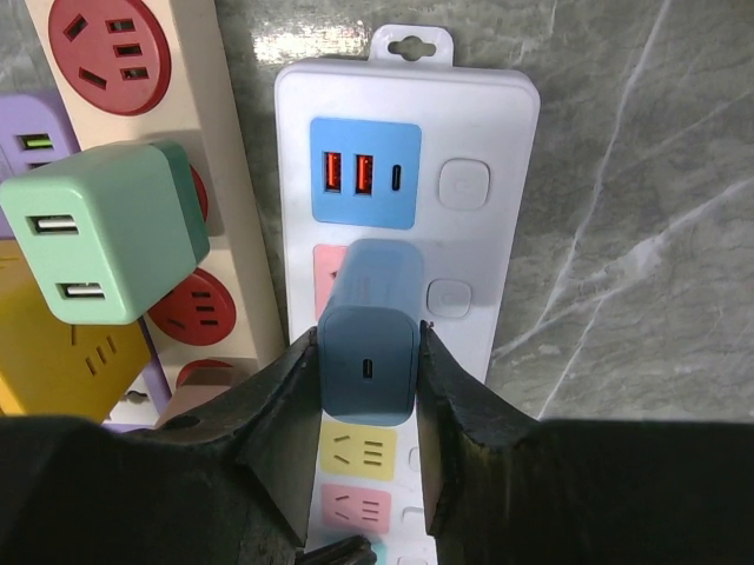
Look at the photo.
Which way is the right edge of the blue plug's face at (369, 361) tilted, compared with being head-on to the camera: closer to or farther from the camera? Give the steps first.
Normal (right, down, forward): (-0.13, 0.44, -0.89)
Result: Closer to the camera.

